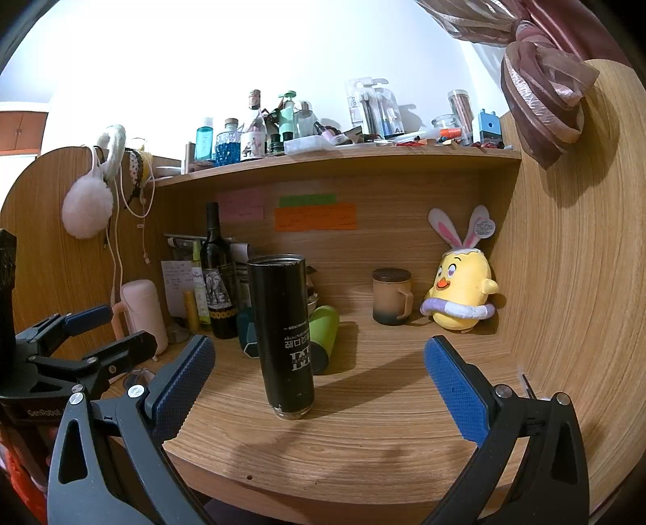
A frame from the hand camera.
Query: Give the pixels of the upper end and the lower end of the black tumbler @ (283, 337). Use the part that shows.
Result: (275, 255) and (294, 419)
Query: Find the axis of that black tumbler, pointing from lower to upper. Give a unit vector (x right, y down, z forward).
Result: [-0.04, -0.98, -0.18]
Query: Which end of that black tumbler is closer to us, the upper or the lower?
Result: The upper end
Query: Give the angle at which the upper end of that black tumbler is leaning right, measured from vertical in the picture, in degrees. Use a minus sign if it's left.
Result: -6
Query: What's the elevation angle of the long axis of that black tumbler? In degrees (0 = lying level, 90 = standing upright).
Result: 89°
